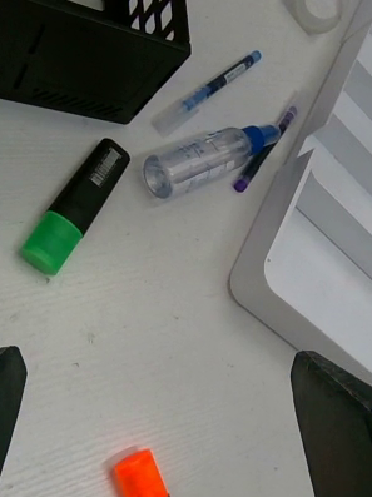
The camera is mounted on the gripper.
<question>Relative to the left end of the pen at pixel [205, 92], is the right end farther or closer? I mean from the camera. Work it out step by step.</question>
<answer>Ends: right [260, 51]; left [155, 130]
Axis, left to right (right, down, forward): [0.62, -0.59, 0.52]
Result: Farther.</answer>
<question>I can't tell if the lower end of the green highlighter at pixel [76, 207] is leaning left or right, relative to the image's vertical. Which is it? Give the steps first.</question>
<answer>Ends: lower [34, 267]; upper [119, 145]
Result: Left.</answer>
